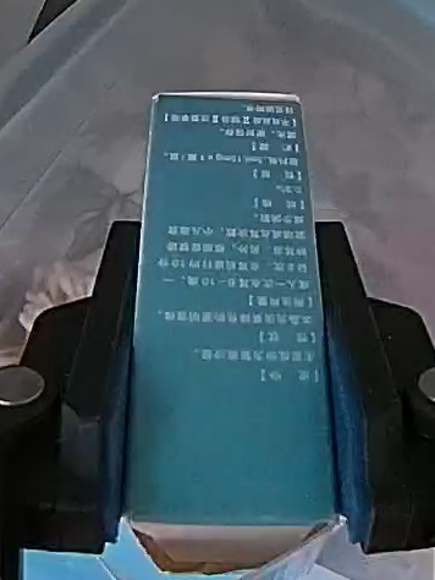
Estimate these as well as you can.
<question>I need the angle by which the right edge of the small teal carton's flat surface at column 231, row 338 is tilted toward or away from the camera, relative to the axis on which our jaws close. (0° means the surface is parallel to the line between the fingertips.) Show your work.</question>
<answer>Normal (right, down, forward): (-0.01, -0.49, -0.87)
Line between the fingertips: (1.00, 0.00, 0.01)
Result: toward by 1°</answer>
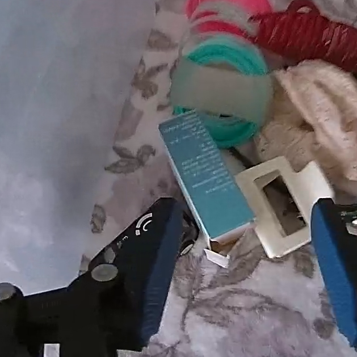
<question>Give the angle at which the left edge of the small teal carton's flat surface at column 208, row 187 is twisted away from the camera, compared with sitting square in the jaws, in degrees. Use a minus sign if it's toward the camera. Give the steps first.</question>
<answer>Normal (right, down, forward): (-0.06, -0.44, -0.90)
Line between the fingertips: (0.99, 0.02, -0.17)
Result: -5</answer>
